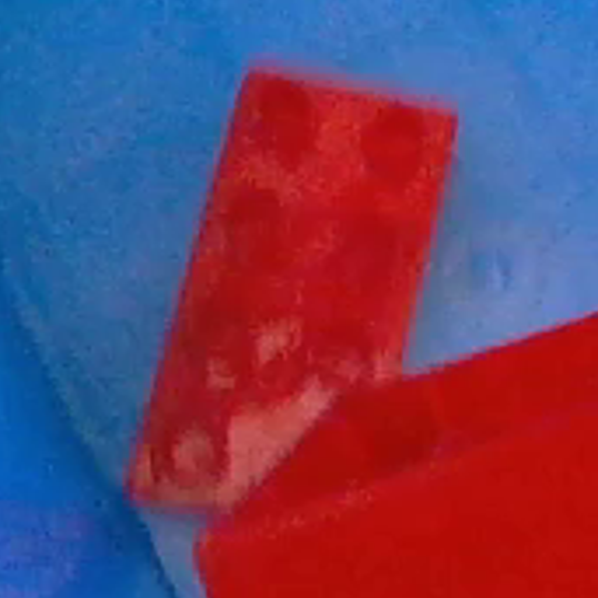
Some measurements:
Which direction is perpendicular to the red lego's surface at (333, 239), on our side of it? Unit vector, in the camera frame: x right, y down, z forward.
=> (-0.01, -0.21, -0.98)
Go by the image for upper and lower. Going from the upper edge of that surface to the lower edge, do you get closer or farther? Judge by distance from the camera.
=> Closer.
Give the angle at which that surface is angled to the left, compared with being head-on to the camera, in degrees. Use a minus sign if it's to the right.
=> -1
